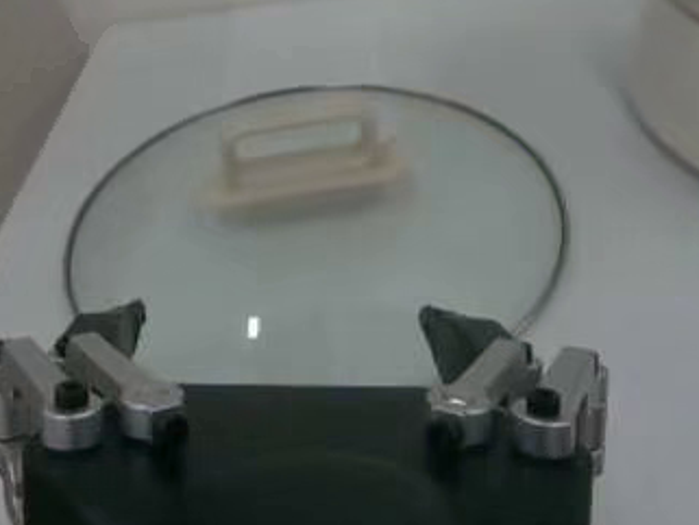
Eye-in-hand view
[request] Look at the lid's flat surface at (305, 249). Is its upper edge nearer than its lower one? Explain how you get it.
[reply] Normal (right, down, forward): [-0.07, -0.71, -0.70]
Result: No.
